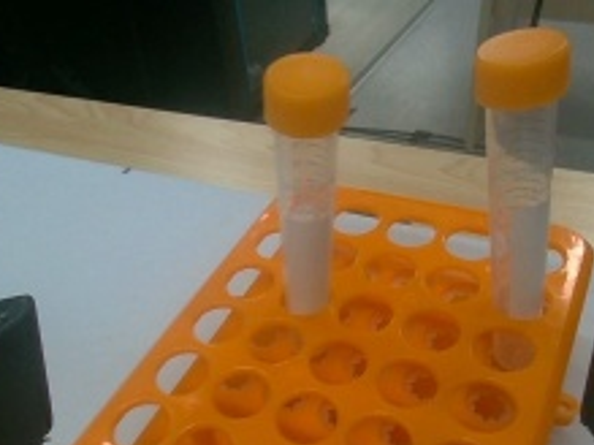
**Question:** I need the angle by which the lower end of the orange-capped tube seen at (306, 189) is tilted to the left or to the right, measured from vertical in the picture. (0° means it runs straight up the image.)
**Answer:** 0°.

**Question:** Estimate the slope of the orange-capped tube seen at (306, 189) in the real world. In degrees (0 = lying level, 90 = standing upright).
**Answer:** 82°.

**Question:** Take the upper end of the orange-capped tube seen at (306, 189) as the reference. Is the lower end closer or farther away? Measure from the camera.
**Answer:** Farther away.

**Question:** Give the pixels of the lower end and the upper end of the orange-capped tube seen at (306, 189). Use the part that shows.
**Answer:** (307, 313) and (306, 54)

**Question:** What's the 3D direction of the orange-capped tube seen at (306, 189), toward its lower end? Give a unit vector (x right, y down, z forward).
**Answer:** x=0.02, y=0.72, z=0.69

